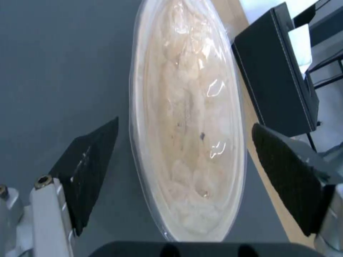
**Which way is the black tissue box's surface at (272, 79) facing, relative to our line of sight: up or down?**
Down.

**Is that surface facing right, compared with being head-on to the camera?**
No.

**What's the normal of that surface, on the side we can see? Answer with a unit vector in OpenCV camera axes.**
[-0.60, 0.44, -0.67]

